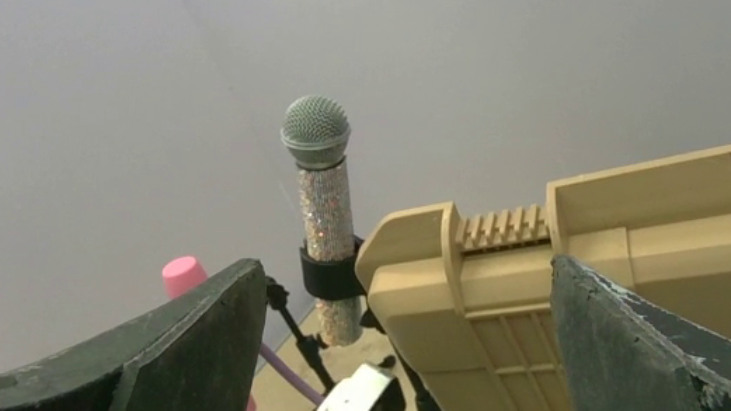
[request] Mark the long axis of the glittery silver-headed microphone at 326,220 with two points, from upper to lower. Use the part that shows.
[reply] 312,95 and 341,345
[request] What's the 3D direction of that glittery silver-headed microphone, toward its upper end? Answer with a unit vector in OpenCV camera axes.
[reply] x=-0.07, y=-0.87, z=-0.48
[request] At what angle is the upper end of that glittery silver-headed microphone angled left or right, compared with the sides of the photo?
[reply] left by 7 deg
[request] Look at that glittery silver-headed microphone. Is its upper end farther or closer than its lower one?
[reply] closer
